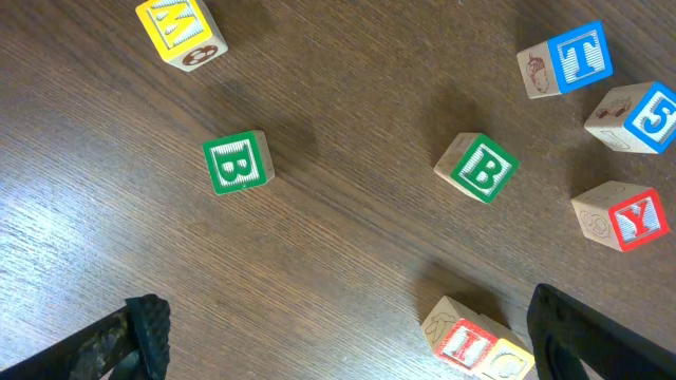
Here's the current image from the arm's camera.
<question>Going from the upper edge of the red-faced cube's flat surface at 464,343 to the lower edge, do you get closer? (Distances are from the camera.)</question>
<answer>No.</answer>
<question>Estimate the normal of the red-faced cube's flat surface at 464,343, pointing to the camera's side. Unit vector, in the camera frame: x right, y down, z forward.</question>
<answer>[0.01, 0.17, -0.99]</answer>
